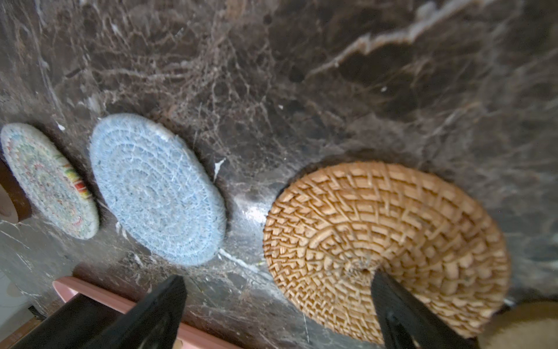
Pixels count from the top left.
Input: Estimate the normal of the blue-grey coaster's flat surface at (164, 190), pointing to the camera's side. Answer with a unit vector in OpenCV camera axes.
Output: (-0.33, 0.42, -0.85)
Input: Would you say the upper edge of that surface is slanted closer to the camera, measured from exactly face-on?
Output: yes
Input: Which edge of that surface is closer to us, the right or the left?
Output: the right edge
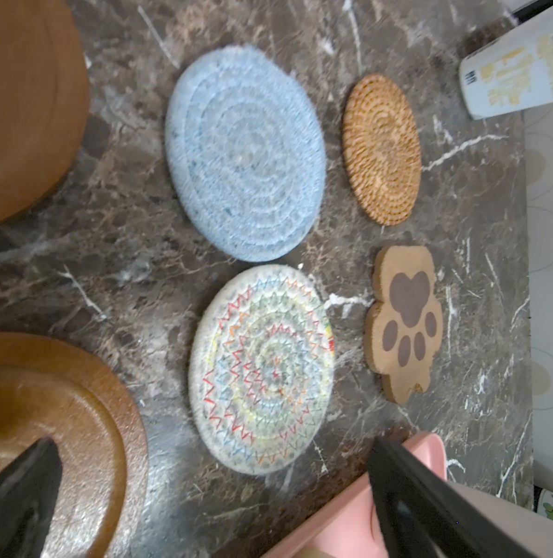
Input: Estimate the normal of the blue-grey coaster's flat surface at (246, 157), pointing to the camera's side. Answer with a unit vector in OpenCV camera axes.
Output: (0.71, -0.01, -0.71)
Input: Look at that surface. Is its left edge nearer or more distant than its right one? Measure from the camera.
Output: nearer
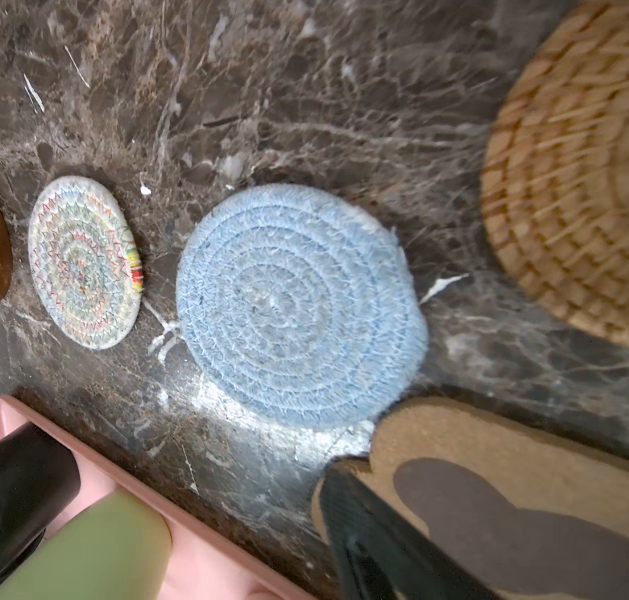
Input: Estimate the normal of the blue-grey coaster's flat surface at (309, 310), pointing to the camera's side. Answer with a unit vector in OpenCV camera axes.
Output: (-0.20, 0.28, -0.94)
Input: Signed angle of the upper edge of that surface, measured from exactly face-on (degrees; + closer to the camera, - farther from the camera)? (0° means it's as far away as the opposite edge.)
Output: 18
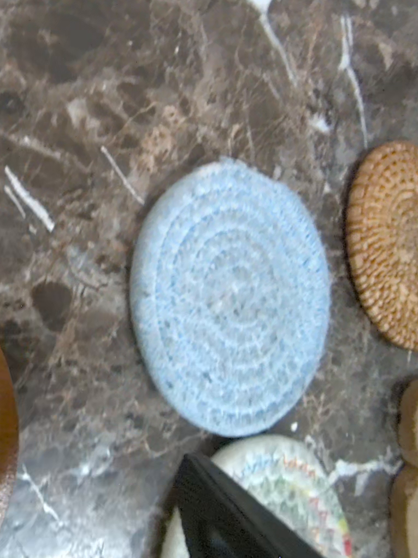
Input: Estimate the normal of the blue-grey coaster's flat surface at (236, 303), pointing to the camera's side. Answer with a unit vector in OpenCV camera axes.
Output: (0.76, -0.06, -0.65)
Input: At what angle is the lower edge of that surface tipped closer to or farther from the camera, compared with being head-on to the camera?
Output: 1 degree closer to the camera
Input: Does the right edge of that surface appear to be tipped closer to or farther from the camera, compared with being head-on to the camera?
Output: farther from the camera
